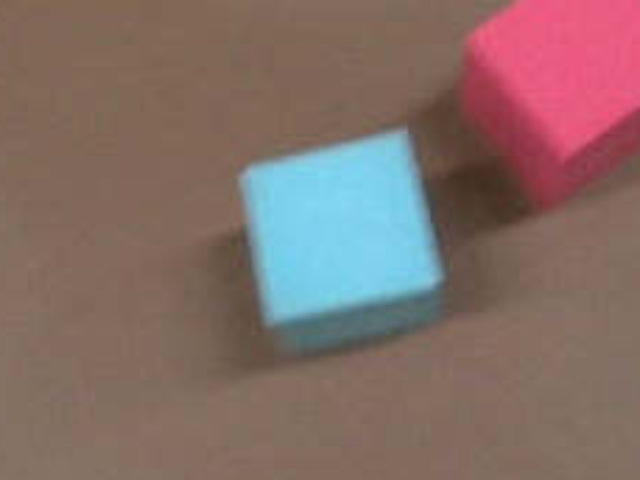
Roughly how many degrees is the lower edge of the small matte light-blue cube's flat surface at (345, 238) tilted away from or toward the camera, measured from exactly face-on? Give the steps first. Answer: Normal (right, down, forward): (-0.09, -0.28, -0.95)
Result: toward by 17°
